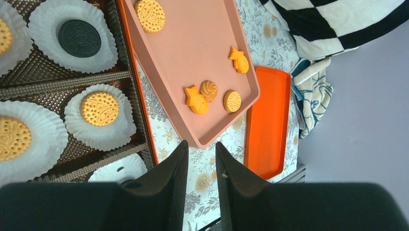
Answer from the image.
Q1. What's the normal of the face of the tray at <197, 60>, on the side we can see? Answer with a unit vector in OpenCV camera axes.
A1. (0.67, 0.09, -0.74)

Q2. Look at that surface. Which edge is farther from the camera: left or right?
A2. Right

